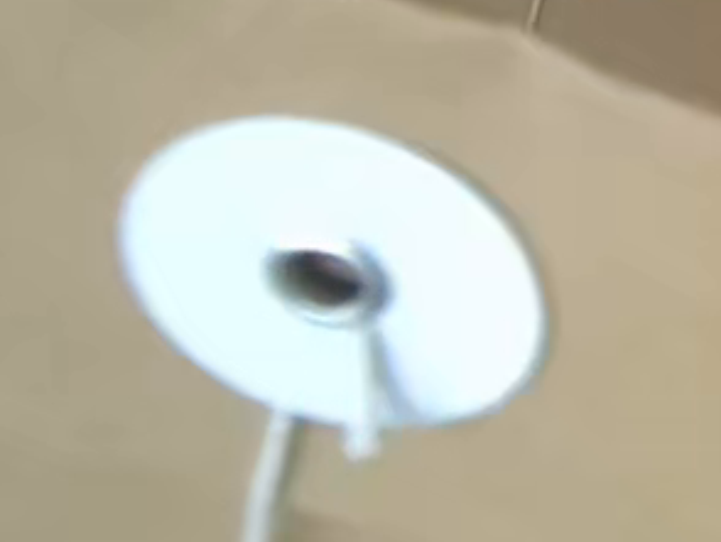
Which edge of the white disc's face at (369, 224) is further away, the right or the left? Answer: The left edge.
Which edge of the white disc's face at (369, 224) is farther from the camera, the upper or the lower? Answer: The lower edge.
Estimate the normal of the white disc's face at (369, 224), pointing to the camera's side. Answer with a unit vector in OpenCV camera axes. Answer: (-0.42, 0.67, -0.61)
